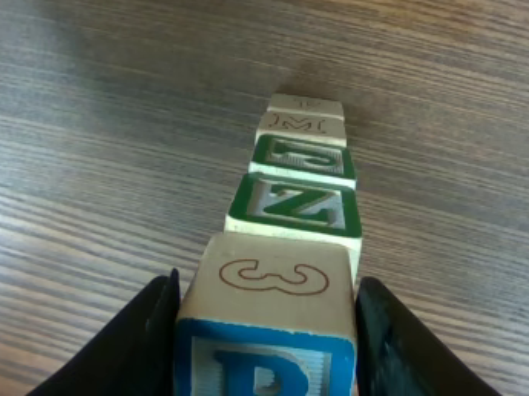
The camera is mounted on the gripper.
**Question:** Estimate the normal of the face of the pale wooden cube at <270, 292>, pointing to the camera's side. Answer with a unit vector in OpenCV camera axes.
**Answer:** [0.05, -0.90, -0.43]

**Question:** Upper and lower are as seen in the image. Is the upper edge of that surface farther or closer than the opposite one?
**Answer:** Farther.

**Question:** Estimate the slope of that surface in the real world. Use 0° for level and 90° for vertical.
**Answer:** 88°.

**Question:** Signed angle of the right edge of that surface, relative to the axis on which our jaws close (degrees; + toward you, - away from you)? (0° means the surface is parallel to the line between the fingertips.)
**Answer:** -3

